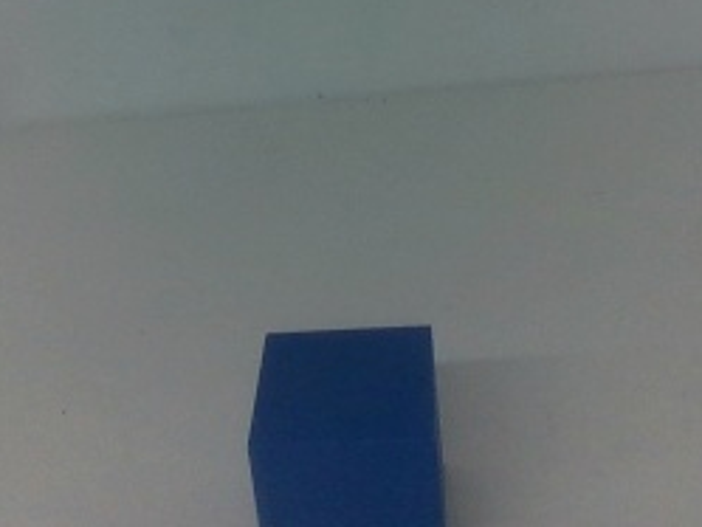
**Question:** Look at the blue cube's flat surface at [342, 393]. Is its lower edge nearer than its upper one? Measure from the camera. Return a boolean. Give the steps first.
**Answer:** Normal (right, down, forward): x=-0.11, y=-0.83, z=-0.55
Result: true

